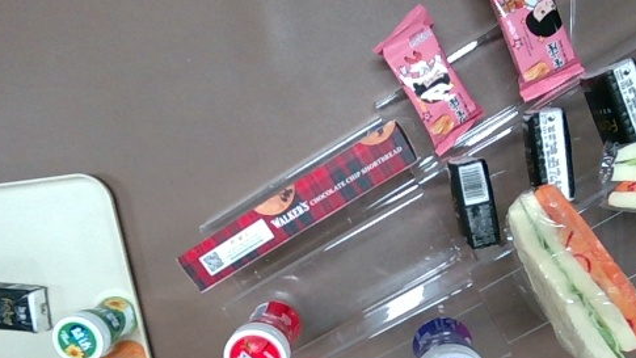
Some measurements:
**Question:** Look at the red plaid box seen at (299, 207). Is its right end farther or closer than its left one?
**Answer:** closer

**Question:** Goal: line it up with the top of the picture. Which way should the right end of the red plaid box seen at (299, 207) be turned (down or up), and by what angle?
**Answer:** turn it 32° down

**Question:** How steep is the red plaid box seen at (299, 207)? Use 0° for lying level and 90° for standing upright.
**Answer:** 1°

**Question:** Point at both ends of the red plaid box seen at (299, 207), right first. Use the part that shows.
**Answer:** (408, 140) and (188, 276)

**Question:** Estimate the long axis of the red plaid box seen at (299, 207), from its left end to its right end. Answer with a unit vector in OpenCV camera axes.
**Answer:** [0.84, -0.52, -0.14]

